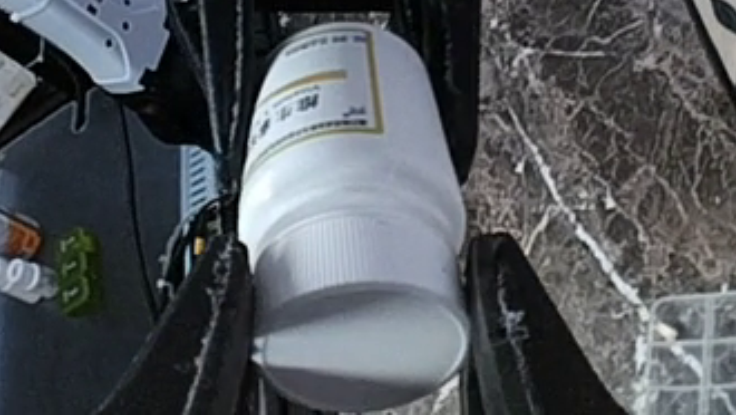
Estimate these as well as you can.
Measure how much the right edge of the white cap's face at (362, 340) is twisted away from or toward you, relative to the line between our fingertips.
3 degrees away.
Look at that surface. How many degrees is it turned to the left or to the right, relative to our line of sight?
4 degrees right.
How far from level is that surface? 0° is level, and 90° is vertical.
64 degrees.
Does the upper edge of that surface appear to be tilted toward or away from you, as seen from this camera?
Toward.
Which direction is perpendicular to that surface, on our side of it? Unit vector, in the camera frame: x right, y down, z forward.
x=0.06, y=0.54, z=-0.84
